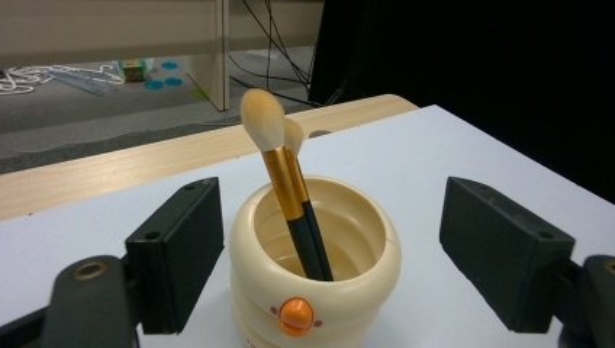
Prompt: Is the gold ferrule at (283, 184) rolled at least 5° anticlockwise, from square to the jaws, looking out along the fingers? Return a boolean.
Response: True

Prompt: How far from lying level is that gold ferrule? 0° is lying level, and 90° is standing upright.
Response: 47°

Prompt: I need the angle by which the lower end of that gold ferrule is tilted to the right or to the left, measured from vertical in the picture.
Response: Right by 18°

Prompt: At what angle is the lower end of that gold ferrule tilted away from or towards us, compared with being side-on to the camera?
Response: Away by 5°

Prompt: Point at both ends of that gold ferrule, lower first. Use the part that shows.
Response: (294, 219) and (272, 149)

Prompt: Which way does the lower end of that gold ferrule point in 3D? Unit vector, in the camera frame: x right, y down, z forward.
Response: x=0.30, y=0.95, z=0.08

